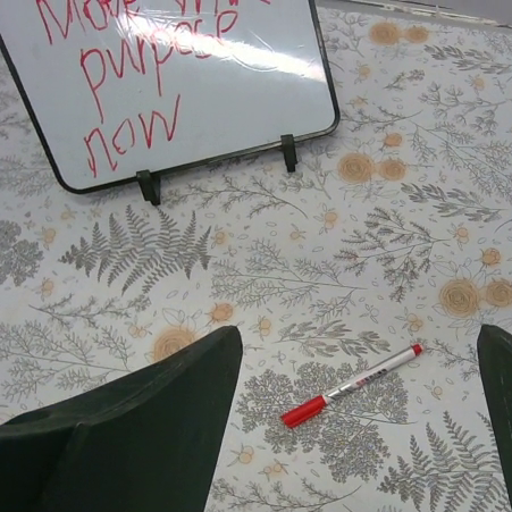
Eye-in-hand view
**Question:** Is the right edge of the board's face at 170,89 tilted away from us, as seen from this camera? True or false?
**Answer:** false

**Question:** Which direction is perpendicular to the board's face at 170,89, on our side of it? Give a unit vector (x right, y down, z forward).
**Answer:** x=-0.09, y=0.23, z=-0.97

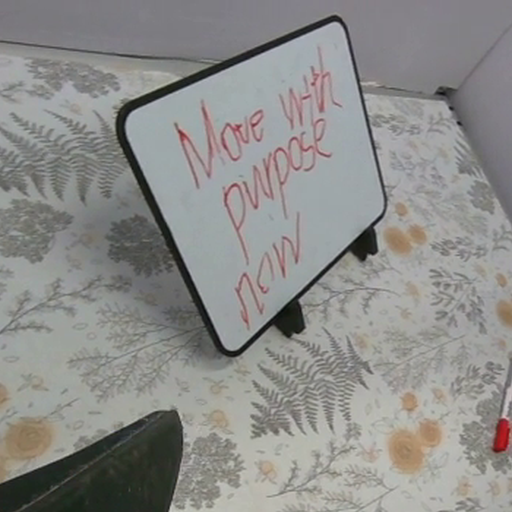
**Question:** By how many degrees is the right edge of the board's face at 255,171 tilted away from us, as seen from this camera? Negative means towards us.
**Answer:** 47

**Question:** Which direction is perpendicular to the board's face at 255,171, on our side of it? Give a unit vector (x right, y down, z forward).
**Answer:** x=0.73, y=0.02, z=-0.69

